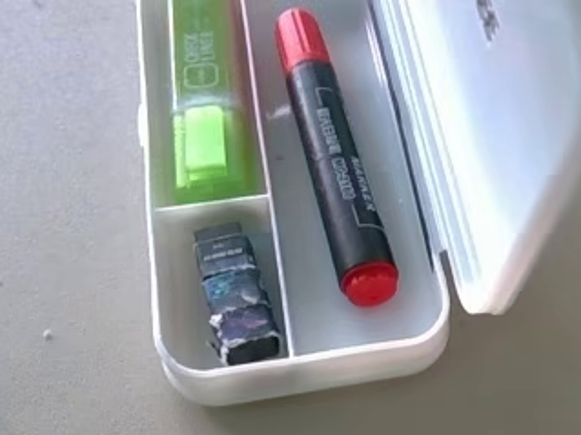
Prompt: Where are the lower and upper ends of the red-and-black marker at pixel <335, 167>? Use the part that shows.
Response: <377, 304> and <288, 10>

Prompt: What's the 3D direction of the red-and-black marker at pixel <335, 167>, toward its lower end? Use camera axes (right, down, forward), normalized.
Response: x=0.18, y=0.74, z=-0.65

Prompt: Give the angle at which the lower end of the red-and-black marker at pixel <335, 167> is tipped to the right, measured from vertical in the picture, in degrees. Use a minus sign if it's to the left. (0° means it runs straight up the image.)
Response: 17

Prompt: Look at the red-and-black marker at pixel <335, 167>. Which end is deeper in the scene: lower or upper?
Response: upper

